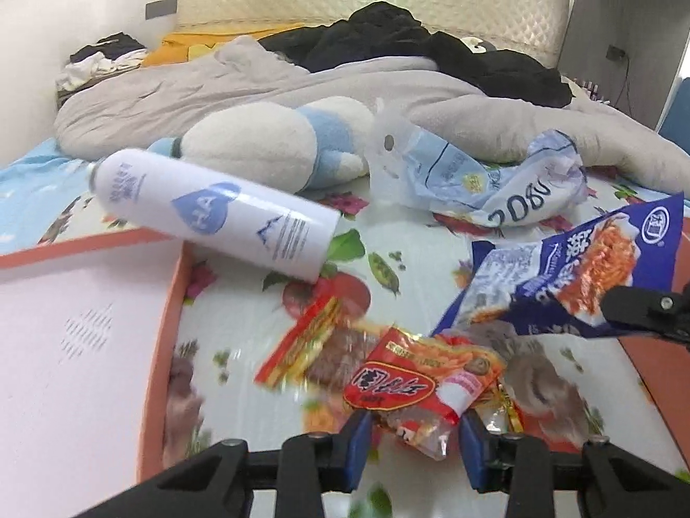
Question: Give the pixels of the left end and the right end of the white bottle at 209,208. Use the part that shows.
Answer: 93,168 and 328,252

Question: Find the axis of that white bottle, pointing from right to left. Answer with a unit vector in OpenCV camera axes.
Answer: x=-0.93, y=-0.37, z=-0.07

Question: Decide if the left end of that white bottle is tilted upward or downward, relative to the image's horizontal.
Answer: Upward

